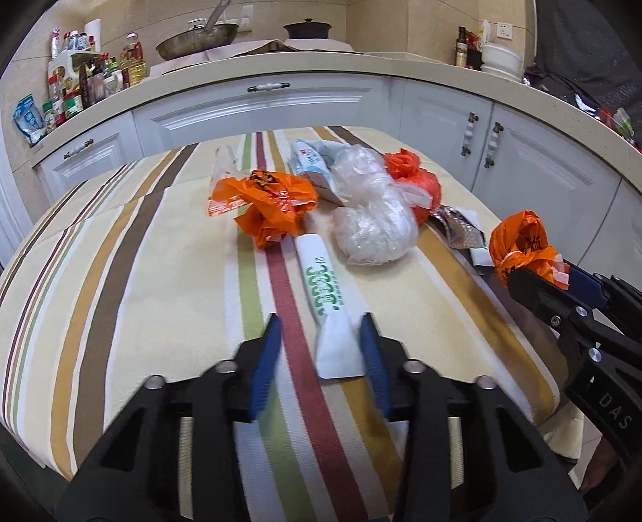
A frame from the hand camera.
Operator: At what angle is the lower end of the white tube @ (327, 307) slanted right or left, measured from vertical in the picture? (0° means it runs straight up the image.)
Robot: 15° right
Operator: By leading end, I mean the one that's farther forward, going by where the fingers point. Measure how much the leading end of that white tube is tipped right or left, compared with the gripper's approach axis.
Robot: 14° left
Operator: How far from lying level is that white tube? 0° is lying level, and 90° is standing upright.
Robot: 5°
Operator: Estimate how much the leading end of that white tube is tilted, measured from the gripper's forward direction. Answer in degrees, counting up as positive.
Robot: 34
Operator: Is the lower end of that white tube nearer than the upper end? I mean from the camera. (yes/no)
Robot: yes
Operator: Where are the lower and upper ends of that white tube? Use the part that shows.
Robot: (347, 379) and (308, 233)
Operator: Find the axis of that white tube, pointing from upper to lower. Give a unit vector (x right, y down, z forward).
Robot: x=0.21, y=0.74, z=-0.64
